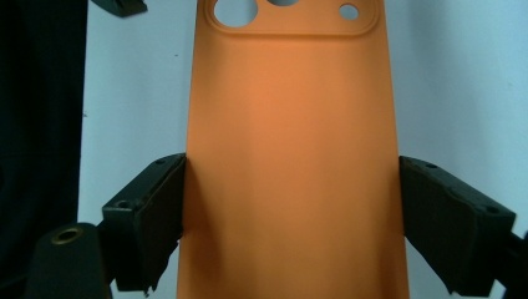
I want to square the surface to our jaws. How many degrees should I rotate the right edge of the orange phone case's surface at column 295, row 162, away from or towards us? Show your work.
Normal (right, down, forward): x=-0.01, y=-0.21, z=-0.98
Line between the fingertips: x=1.00, y=0.01, z=0.01
Result: turn it away from us by 1°
